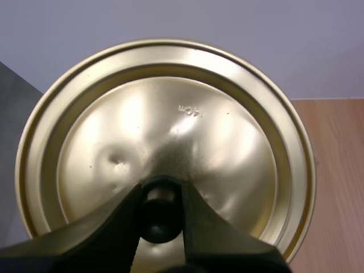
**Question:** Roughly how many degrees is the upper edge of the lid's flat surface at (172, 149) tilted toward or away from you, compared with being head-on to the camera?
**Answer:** 3° toward me.

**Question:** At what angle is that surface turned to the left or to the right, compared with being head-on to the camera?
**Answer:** 4° to the left.

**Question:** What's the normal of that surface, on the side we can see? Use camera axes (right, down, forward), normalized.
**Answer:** x=-0.02, y=0.00, z=-1.00

